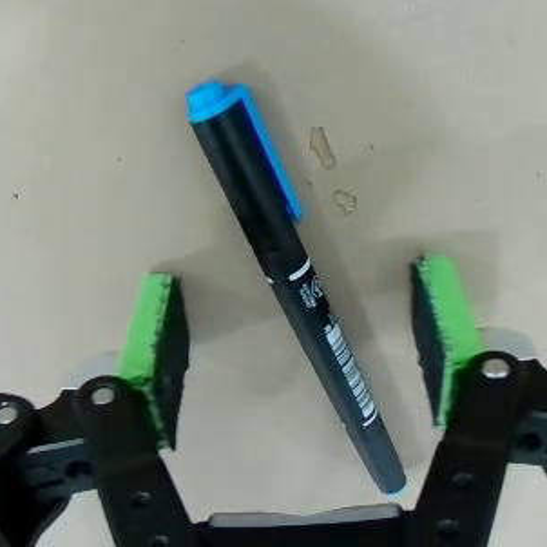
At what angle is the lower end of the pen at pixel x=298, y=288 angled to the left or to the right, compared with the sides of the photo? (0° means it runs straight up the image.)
25 degrees to the right
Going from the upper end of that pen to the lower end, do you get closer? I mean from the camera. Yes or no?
no
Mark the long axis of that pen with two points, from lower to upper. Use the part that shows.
x=396, y=492 and x=204, y=83
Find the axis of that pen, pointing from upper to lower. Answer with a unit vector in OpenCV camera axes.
x=0.37, y=0.78, z=0.49
